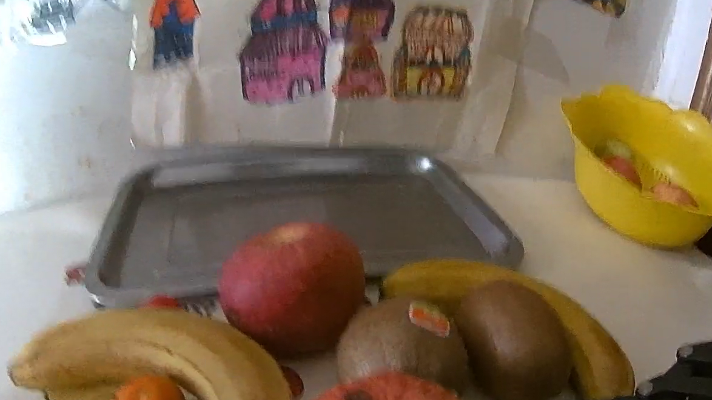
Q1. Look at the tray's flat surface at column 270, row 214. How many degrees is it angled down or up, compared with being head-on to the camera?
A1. Up by 62 degrees.

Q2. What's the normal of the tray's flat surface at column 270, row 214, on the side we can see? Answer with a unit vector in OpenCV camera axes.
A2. [0.10, -0.90, -0.43]

